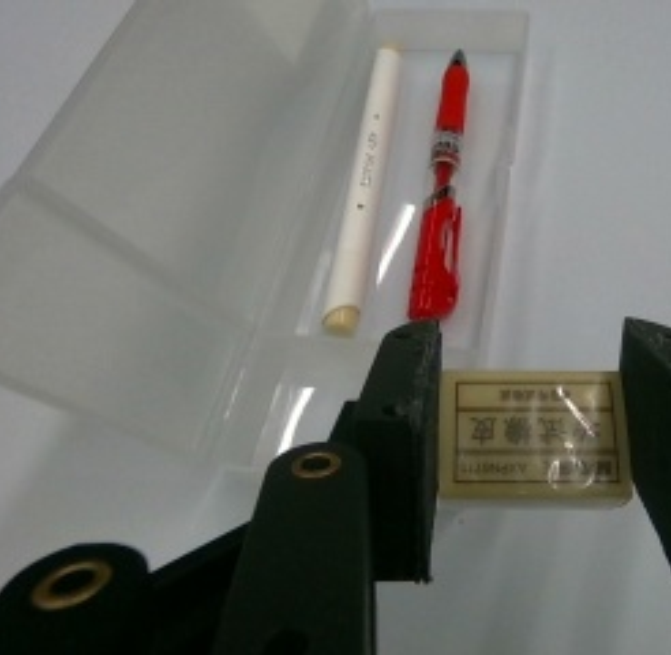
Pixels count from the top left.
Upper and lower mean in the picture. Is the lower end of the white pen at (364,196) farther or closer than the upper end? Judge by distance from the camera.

closer

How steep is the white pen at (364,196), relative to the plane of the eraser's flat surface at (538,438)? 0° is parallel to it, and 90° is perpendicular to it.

6°

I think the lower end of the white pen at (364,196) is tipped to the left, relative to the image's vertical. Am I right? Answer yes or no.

yes

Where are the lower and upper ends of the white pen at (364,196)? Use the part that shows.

(338,335) and (392,46)

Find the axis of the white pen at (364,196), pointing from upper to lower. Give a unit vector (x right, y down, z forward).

(-0.16, 0.87, -0.47)

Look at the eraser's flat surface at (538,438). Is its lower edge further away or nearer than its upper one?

nearer

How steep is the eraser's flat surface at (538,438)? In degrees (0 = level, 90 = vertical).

6°

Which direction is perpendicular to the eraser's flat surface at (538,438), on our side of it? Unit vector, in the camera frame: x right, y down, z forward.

(-0.24, -0.41, -0.88)

